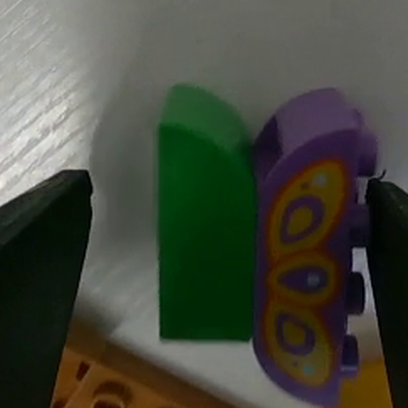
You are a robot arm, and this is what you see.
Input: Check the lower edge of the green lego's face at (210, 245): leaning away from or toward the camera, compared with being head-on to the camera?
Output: away
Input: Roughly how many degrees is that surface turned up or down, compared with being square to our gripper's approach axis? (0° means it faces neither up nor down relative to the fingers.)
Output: 34 deg up
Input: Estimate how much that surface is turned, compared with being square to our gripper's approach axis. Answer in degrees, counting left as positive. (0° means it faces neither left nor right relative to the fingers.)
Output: 2
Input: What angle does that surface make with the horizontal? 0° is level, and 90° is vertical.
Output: 2 deg
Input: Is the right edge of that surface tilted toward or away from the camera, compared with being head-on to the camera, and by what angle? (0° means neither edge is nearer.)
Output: 6 deg toward
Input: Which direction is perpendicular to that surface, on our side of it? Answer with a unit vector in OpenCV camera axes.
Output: [-0.10, 0.41, -0.91]
